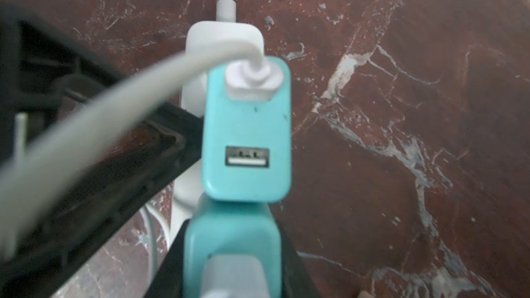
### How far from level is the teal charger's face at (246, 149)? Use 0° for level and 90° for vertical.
3 deg

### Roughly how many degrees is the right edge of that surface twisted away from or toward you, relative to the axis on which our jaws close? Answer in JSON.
{"direction": "away", "degrees": 1}

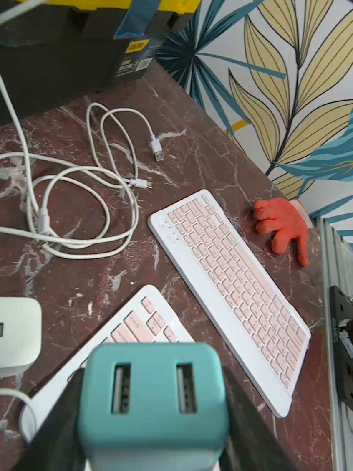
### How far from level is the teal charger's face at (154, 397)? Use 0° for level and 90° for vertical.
32 deg

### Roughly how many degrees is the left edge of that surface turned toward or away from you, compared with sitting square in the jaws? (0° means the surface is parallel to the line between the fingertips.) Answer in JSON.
{"direction": "toward", "degrees": 2}

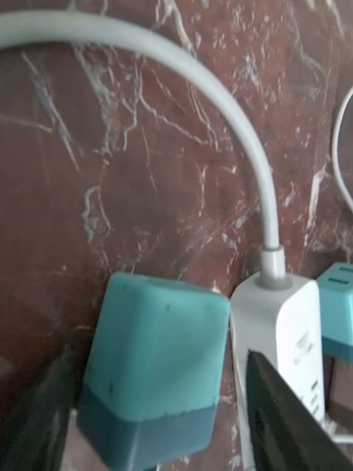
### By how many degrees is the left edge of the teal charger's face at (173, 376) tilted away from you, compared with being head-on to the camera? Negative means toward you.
-45

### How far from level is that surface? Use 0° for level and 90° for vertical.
3 deg

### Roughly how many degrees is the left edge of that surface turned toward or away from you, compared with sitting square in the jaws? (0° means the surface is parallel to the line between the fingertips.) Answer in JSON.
{"direction": "toward", "degrees": 38}

